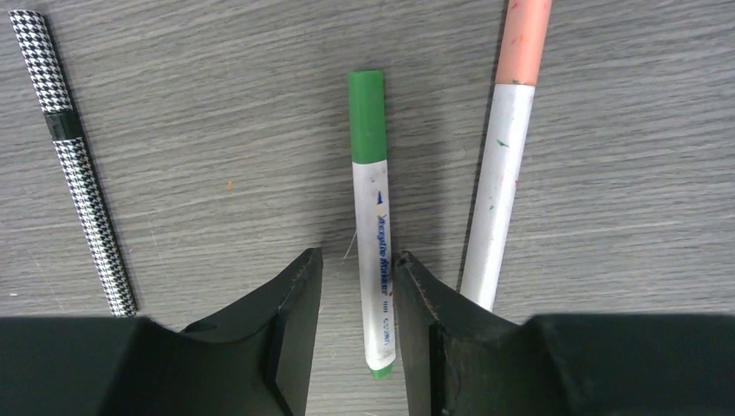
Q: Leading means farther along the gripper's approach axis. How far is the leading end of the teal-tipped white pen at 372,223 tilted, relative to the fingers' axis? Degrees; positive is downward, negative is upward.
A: -59
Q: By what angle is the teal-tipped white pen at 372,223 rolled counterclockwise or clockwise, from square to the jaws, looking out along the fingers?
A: 4 degrees counterclockwise
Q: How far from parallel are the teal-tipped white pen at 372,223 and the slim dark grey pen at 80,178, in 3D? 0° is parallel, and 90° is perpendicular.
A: 2 degrees
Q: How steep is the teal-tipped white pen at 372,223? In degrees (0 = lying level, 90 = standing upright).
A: 1 degree
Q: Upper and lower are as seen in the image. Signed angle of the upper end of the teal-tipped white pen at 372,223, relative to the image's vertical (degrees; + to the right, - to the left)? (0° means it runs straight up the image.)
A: -3
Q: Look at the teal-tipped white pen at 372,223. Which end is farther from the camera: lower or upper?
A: The lower end
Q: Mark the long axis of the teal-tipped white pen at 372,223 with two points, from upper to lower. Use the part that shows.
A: 362,71 and 381,378
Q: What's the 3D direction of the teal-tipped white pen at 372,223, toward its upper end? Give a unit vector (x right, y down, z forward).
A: x=-0.06, y=-0.95, z=-0.32
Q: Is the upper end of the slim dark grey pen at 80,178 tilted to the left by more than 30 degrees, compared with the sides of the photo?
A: No
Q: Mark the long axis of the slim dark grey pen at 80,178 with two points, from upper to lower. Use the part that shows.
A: 23,10 and 127,318
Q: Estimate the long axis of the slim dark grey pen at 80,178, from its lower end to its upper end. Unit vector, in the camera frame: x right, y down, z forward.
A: x=-0.09, y=-0.95, z=-0.30
